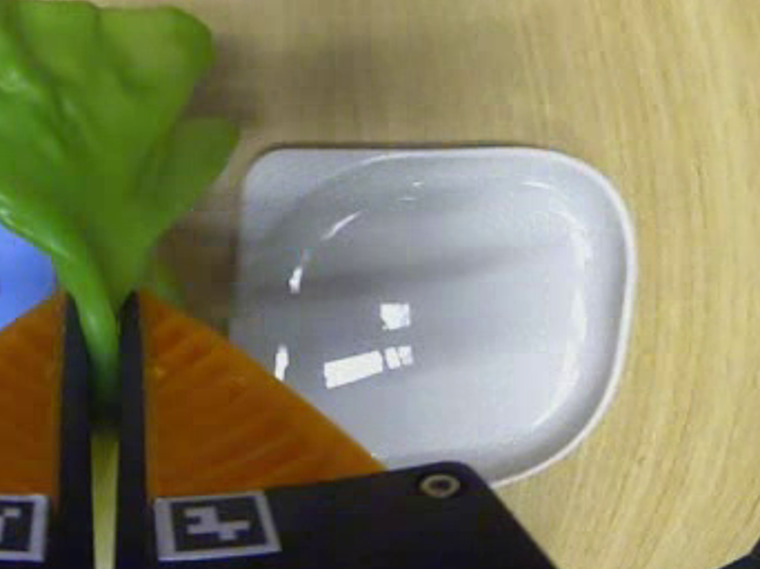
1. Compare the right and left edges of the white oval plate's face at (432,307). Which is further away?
right
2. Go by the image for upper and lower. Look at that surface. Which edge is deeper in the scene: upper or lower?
lower
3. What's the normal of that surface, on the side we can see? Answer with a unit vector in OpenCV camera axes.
(0.14, 0.14, -0.98)
